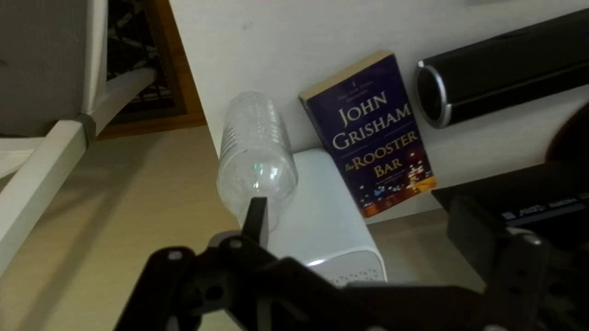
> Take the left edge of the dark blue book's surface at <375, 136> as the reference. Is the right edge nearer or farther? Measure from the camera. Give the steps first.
Normal (right, down, forward): x=0.13, y=0.50, z=-0.86
Result: Farther
